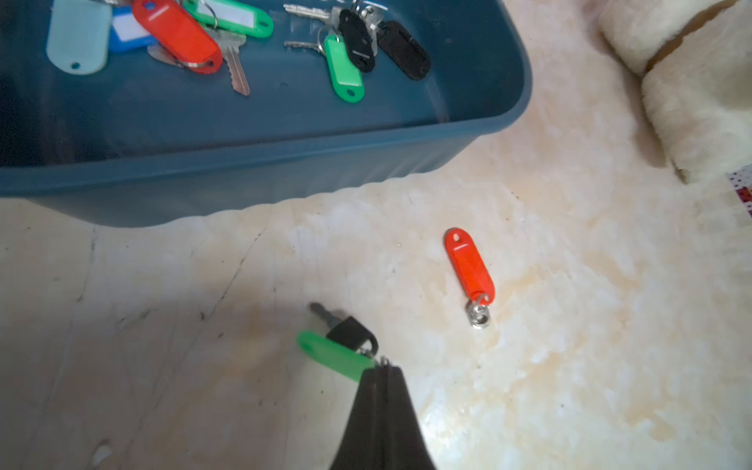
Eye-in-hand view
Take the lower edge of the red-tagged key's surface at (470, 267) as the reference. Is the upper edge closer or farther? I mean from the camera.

Farther

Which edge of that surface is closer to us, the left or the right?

Left

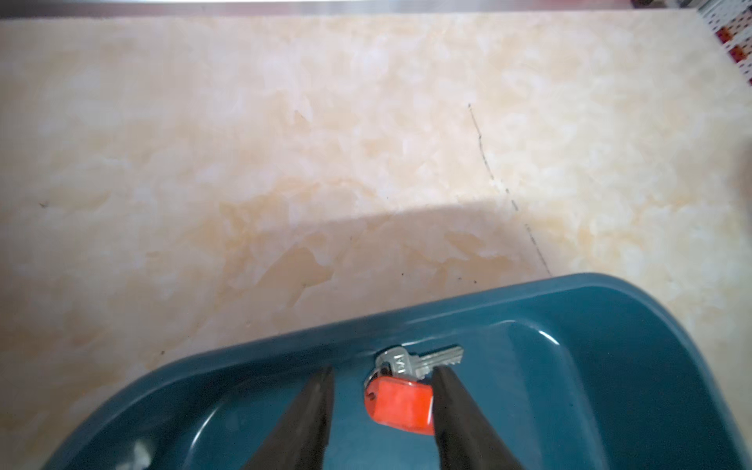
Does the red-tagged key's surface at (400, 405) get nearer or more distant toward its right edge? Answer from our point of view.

More distant

